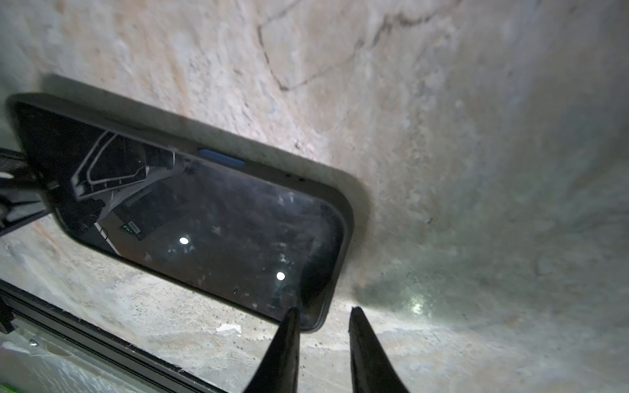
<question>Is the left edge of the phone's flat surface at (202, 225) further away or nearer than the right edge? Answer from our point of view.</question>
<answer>Further away</answer>
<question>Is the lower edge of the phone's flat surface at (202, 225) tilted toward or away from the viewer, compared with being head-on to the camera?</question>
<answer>Away</answer>
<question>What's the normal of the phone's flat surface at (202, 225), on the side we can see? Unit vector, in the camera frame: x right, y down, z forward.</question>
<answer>x=-0.26, y=0.42, z=-0.87</answer>
